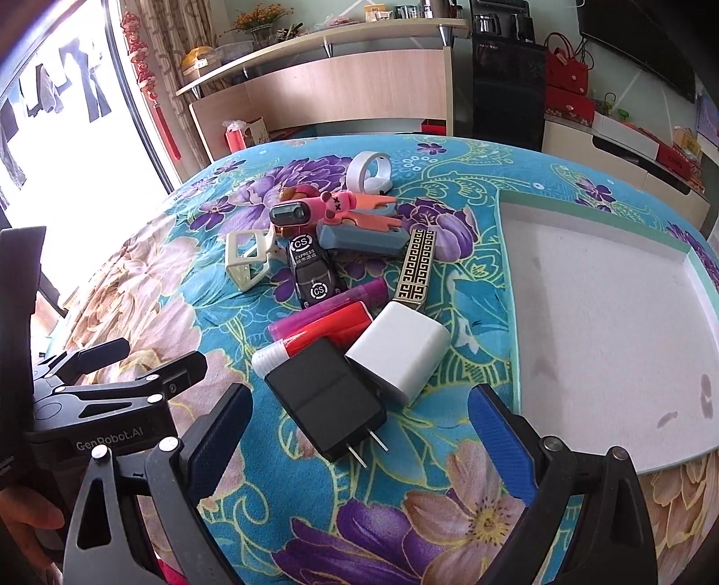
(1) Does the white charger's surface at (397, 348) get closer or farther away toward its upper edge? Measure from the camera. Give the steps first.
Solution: Normal (right, down, forward): [-0.19, -0.63, -0.75]
Result: Farther away
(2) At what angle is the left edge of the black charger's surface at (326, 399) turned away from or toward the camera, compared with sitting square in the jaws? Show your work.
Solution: Normal (right, down, forward): [-0.06, -0.65, -0.76]
Line between the fingertips: [1.00, 0.00, 0.01]
Result: 4 degrees away
